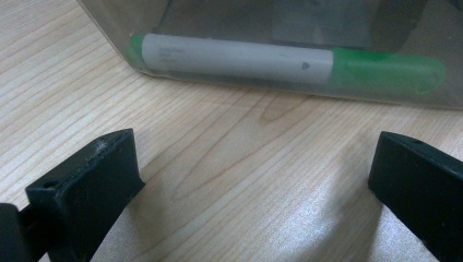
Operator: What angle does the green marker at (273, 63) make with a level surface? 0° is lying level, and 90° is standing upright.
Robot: 2 degrees
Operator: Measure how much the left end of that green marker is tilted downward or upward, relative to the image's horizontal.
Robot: up by 6 degrees
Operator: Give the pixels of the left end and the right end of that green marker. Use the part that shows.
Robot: (129, 48) and (443, 81)
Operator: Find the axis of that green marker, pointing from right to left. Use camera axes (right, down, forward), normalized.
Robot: x=-0.99, y=-0.13, z=0.08
